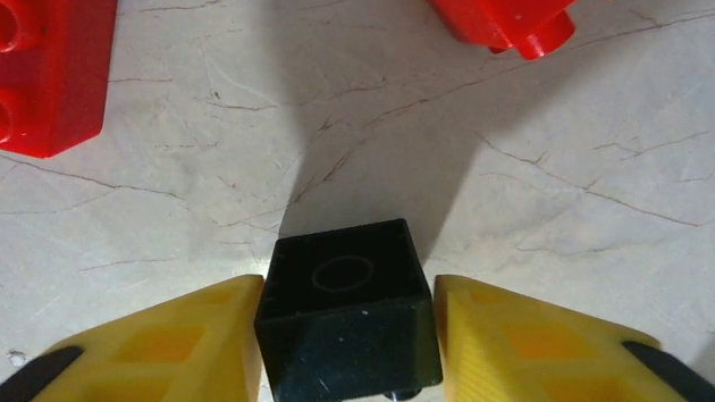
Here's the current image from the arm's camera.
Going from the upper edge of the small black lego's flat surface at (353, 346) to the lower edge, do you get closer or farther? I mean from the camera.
Farther
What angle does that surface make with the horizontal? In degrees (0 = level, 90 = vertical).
2 degrees
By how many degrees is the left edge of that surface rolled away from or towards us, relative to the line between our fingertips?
Towards by 1 degree
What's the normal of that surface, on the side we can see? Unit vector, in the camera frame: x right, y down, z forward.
(0.04, 0.35, -0.94)
